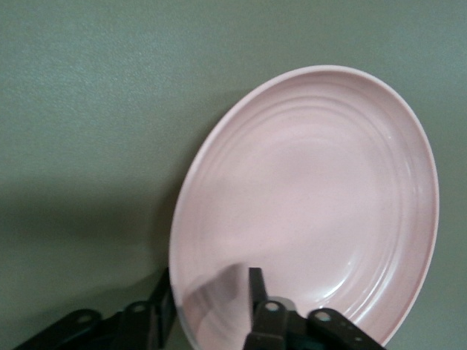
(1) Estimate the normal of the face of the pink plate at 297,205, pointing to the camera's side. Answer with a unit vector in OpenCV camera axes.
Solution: x=0.42, y=0.09, z=-0.90
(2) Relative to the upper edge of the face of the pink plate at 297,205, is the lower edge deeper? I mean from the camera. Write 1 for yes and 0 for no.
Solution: 1
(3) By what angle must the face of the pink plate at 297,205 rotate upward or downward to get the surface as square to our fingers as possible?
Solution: Turn it 1° up
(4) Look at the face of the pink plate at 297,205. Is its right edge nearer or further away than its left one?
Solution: Further away
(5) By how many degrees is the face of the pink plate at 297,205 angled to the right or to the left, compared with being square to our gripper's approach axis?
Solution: 24° right
